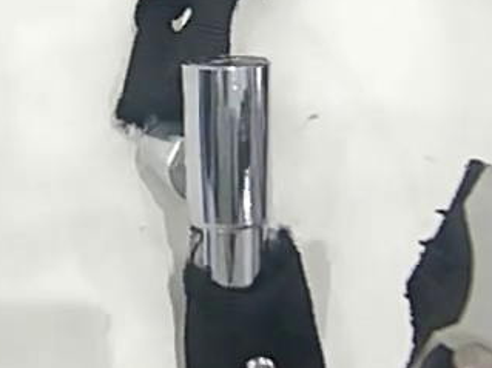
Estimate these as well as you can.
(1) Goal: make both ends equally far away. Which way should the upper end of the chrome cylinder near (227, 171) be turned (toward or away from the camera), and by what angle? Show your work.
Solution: Ends: upper (222, 57); lower (231, 287)
Axis, lower to upper (right, down, forward): (-0.03, -0.97, -0.23)
Result: turn it 13° away from the camera
